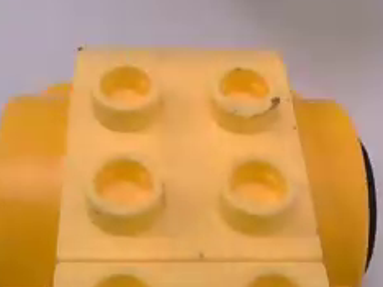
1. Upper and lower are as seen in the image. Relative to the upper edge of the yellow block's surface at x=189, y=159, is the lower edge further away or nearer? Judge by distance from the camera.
nearer
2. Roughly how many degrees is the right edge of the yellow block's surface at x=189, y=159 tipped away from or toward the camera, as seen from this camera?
4° away from the camera
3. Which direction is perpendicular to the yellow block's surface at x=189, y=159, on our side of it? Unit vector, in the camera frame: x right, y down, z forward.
[0.06, -0.64, -0.77]
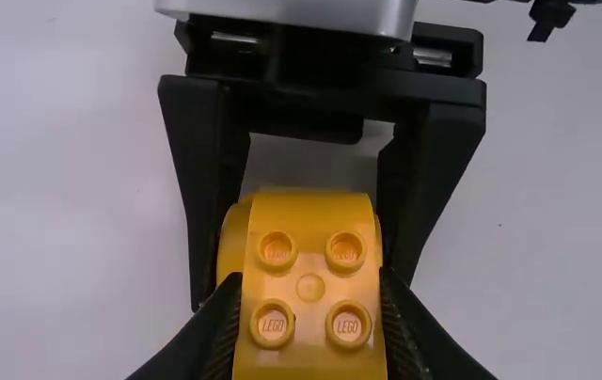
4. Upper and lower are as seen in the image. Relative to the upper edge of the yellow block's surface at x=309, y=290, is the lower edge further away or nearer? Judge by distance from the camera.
nearer
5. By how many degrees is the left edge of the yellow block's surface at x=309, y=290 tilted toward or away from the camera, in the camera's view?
0°
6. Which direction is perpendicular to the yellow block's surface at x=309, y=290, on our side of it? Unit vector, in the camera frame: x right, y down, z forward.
[-0.01, -0.43, -0.90]
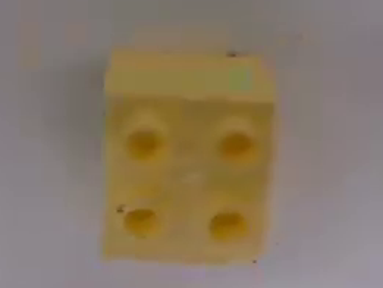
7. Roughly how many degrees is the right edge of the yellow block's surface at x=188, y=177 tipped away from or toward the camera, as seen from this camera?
4° away from the camera
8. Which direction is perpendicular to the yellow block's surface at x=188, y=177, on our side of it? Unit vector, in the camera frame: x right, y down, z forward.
[0.07, 0.54, -0.84]
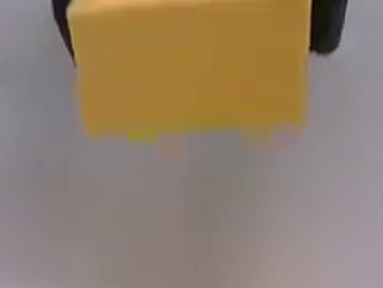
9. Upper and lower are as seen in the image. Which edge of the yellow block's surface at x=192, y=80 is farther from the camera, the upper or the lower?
the lower edge
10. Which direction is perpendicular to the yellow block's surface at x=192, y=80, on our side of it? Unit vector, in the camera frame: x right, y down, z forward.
[-0.06, 0.48, -0.88]
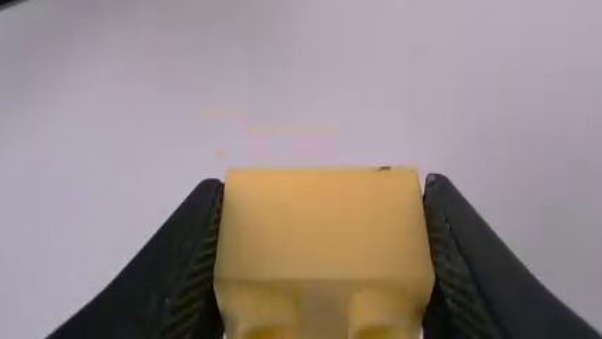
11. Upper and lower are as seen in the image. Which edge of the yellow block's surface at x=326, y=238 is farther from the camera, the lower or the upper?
the upper edge
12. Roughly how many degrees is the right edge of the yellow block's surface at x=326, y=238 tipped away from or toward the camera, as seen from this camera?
0°
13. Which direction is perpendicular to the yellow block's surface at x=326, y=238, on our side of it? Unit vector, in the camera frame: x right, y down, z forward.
[-0.03, -0.57, -0.82]
